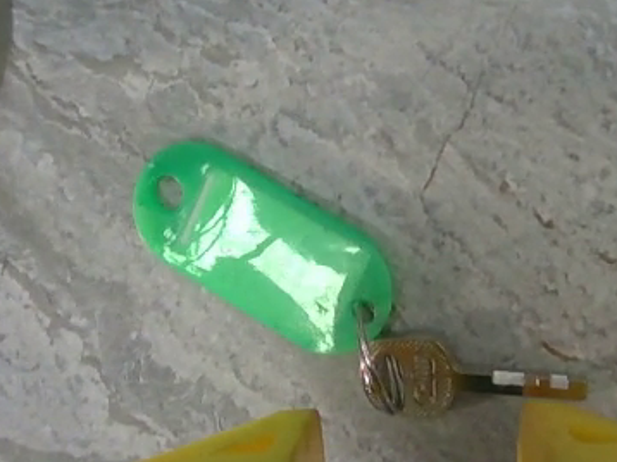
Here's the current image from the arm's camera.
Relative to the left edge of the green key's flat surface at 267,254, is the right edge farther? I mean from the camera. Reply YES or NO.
NO
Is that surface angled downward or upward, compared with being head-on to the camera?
down
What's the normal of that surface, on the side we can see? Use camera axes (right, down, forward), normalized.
x=-0.38, y=0.15, z=-0.91
